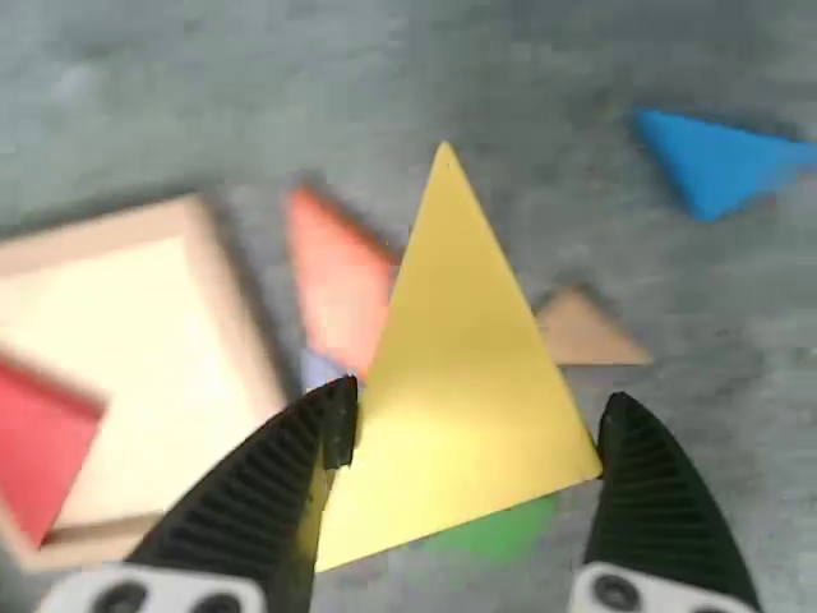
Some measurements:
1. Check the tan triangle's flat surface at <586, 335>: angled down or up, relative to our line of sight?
down
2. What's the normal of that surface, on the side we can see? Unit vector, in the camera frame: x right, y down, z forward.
(-0.04, 0.37, -0.93)
